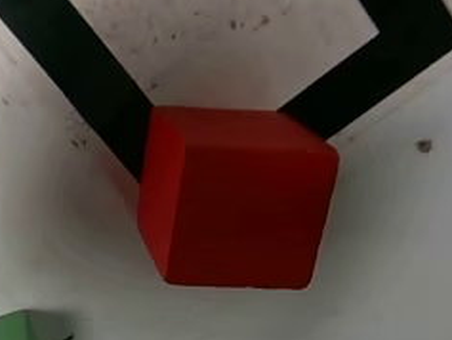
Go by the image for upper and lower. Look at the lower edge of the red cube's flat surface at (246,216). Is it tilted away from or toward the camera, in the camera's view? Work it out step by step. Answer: Normal (right, down, forward): x=0.30, y=0.34, z=-0.89
Result: away from the camera
